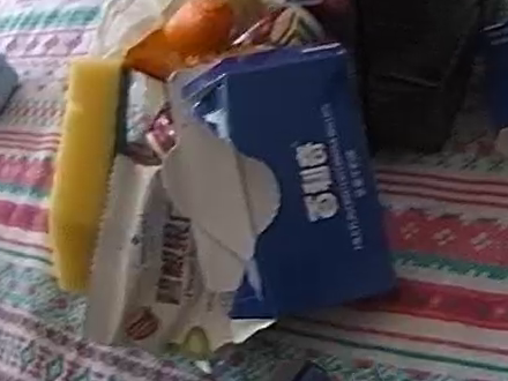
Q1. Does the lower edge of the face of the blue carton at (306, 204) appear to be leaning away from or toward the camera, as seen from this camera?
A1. Toward.

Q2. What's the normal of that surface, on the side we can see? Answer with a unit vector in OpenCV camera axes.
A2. [-0.07, -0.16, -0.98]

